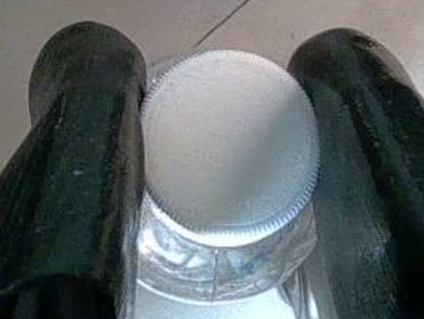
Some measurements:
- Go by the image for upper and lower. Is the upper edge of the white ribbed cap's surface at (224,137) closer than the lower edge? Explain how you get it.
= Normal (right, down, forward): (0.10, -0.26, -0.96)
Result: nope
